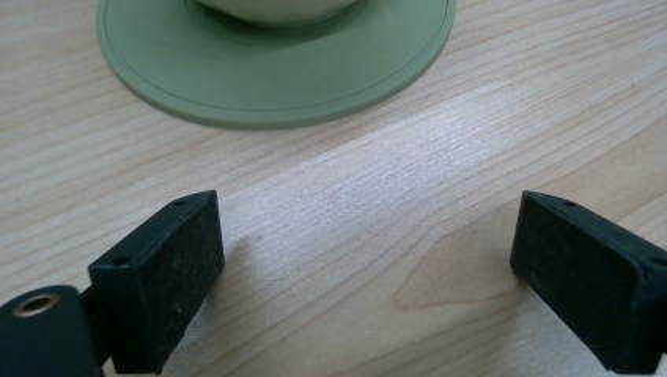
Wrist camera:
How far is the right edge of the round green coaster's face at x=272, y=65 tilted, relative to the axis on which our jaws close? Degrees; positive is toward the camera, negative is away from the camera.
1

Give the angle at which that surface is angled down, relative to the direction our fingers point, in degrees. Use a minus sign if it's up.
-45

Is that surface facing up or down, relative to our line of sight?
Up.

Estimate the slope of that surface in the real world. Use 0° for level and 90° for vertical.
1 deg.

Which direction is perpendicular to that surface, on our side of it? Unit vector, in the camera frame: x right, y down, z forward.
(-0.01, -0.45, -0.89)

